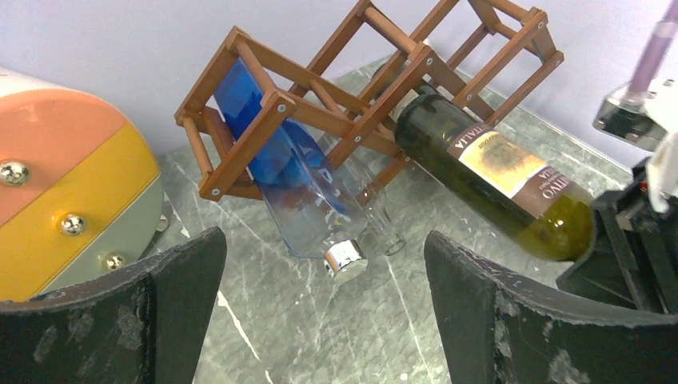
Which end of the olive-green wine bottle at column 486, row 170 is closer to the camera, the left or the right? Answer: right
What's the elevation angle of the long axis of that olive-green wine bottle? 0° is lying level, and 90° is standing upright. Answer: 1 deg
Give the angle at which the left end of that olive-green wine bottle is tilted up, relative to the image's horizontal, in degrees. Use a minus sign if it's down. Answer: 37
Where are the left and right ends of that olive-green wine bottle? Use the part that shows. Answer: column 397, row 104 and column 590, row 248
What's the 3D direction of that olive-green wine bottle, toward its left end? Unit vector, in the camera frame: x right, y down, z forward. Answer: x=-0.59, y=-0.63, z=0.51
